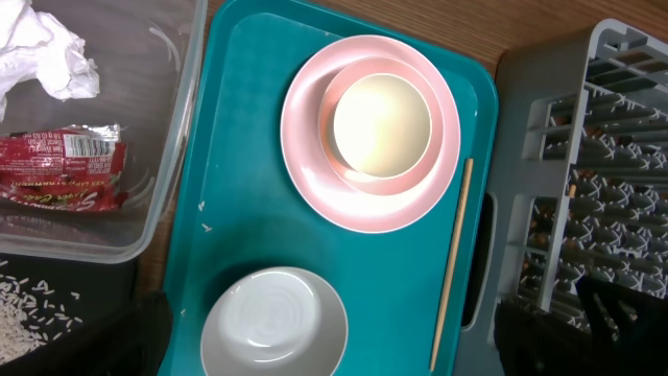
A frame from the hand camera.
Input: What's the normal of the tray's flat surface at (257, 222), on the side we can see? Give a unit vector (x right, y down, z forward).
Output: x=0.30, y=0.05, z=-0.95
